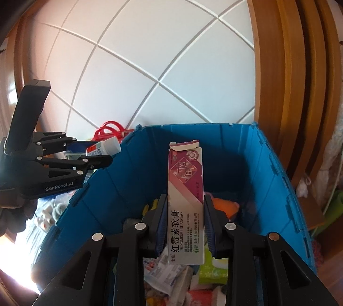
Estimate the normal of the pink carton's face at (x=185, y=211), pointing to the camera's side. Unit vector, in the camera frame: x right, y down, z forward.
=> x=-0.14, y=-0.43, z=-0.89
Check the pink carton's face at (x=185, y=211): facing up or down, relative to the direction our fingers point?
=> up
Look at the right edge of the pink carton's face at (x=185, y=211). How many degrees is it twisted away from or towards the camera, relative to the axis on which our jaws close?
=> 3 degrees towards
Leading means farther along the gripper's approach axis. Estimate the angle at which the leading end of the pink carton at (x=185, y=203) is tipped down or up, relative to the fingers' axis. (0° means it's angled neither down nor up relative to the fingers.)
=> 53 degrees up
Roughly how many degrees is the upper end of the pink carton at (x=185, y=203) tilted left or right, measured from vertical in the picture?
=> 0 degrees
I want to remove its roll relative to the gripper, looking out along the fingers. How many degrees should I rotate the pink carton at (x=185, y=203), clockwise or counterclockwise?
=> 0 degrees
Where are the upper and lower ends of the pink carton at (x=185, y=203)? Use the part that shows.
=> (x=185, y=140) and (x=185, y=264)
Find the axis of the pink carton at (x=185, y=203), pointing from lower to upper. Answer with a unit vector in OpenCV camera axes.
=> x=0.04, y=-0.90, z=0.43
